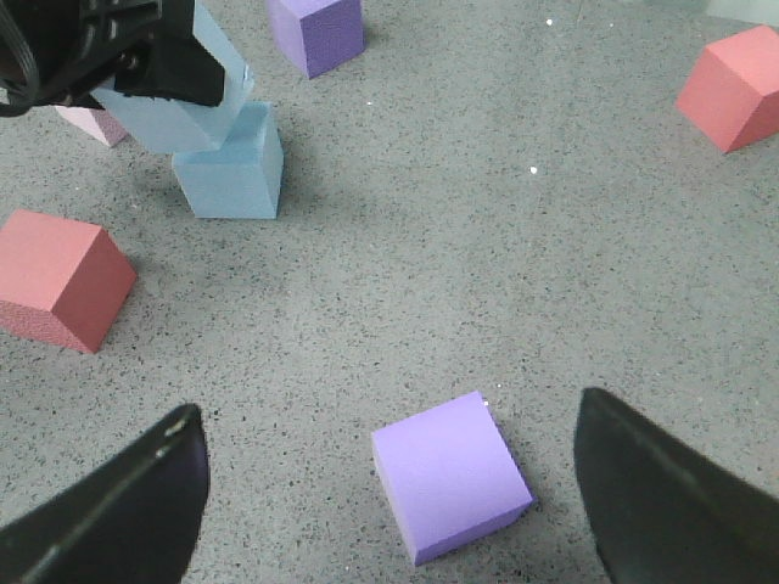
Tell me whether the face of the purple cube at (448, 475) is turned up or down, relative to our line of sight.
up
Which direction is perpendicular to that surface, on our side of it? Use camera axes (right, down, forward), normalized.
[-0.01, -0.49, -0.87]
